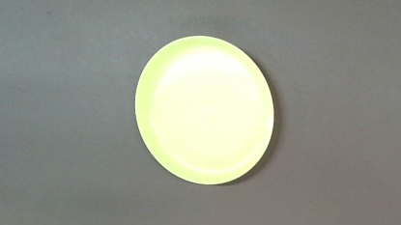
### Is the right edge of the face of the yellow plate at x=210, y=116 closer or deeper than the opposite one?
Closer.

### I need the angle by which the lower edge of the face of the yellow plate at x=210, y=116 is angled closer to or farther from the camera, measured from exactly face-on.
0°.

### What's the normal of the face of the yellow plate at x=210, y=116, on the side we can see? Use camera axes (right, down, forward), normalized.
x=-0.35, y=0.00, z=-0.94

